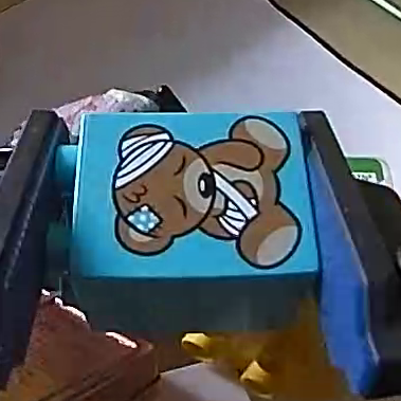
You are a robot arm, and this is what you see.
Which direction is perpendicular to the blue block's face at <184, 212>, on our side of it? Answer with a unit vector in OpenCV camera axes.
[0.03, -0.41, -0.91]

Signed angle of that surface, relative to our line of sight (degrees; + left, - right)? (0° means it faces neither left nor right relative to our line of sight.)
0

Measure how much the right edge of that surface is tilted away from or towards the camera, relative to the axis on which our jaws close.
towards by 1°

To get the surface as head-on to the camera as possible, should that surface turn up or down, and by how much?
turn it down by 23°

